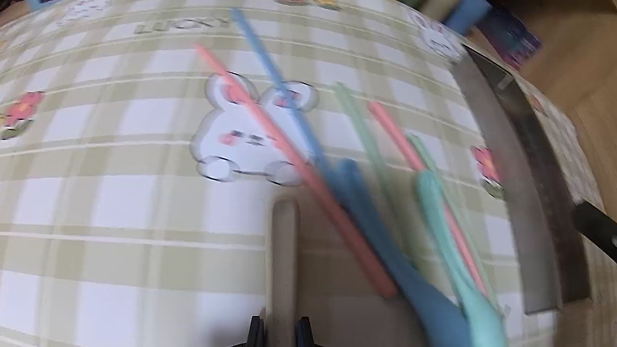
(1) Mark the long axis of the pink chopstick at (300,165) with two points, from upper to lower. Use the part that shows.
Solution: (196,43) and (392,298)
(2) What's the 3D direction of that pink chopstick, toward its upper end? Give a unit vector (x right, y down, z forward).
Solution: [-0.57, -0.76, 0.33]
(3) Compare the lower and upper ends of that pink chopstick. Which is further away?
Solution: the upper end
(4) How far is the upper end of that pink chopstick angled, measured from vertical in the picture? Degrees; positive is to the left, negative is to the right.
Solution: 38
